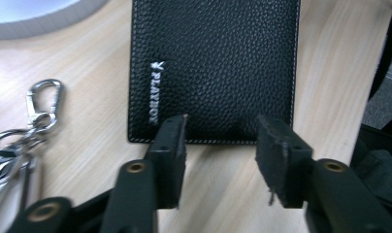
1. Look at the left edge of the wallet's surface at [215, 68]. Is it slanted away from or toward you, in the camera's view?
toward
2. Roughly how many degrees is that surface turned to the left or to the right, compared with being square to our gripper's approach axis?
right by 7°
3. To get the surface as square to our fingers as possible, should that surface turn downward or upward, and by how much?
turn it down by 18°
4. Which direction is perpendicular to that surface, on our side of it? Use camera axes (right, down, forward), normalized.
(0.08, 0.00, -1.00)
